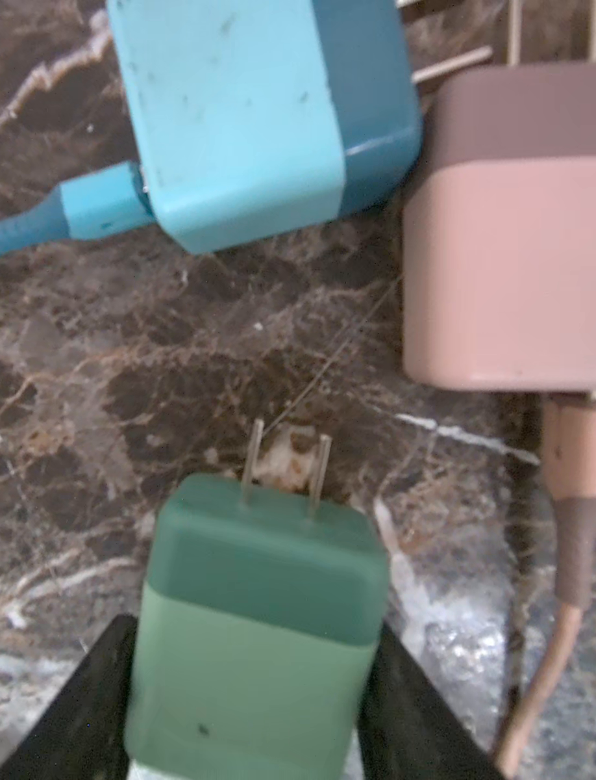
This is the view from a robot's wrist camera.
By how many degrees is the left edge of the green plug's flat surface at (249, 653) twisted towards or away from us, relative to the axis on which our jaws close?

away from us by 4 degrees

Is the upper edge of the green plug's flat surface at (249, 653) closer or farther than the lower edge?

closer

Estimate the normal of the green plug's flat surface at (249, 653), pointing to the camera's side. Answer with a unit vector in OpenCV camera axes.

x=0.06, y=0.08, z=-1.00

